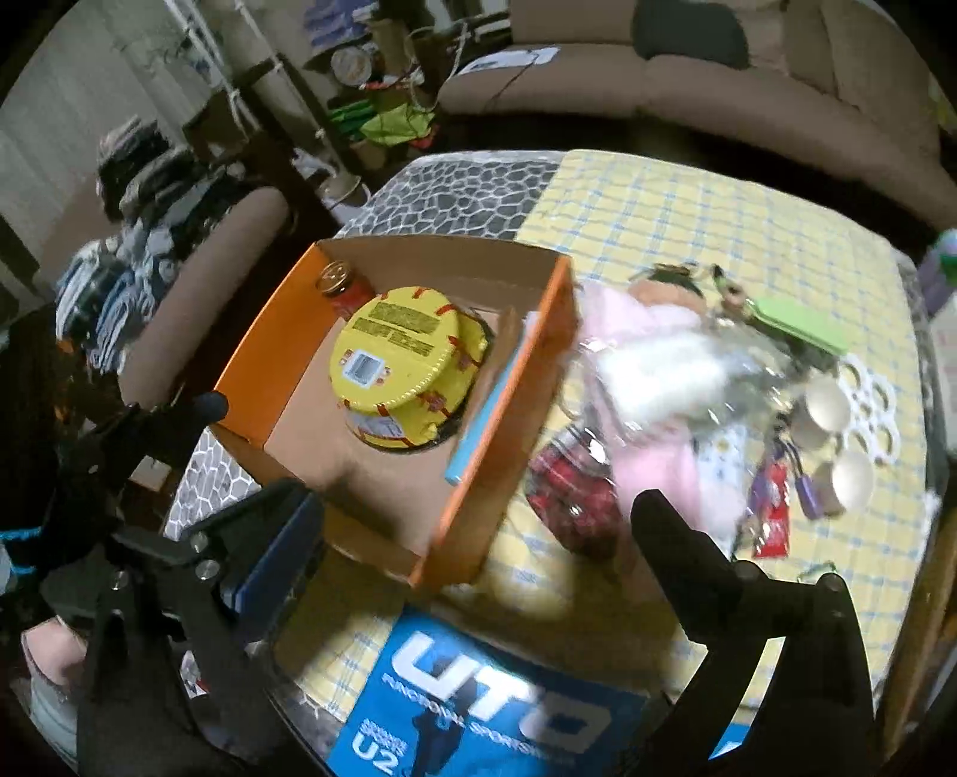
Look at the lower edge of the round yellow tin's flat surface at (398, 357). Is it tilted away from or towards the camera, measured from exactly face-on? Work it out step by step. Normal (right, down, forward): (-0.30, -0.45, -0.84)
Result: towards the camera
